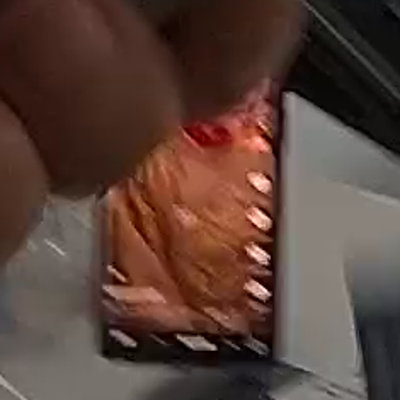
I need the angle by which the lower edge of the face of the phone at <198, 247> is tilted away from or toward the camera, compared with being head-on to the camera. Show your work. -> Normal (right, down, forward): x=-0.22, y=0.05, z=-0.97
Result: away by 5 degrees
